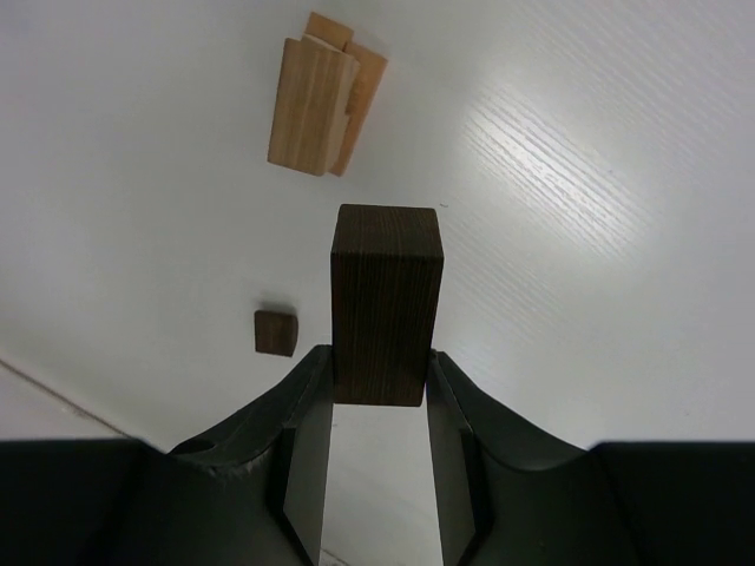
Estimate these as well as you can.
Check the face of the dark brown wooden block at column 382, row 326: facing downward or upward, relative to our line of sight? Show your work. Normal (right, down, forward): x=0.00, y=0.56, z=-0.83
Result: Down.
